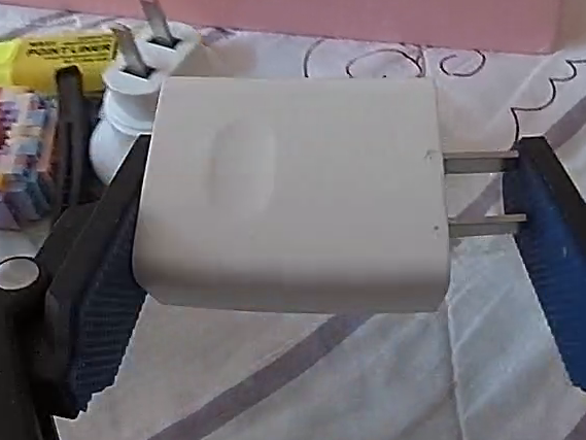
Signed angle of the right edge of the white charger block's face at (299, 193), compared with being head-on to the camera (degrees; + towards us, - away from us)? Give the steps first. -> Normal (right, down, forward): [-0.02, -0.39, -0.92]
Result: 1
